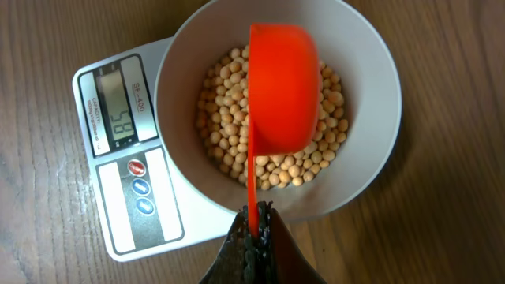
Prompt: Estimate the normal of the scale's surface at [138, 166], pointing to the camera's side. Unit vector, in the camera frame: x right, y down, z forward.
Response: x=-0.12, y=-0.07, z=-0.99

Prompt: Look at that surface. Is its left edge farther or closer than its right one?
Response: Farther

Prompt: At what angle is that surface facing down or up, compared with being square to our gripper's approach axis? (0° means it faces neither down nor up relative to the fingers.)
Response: 29° up

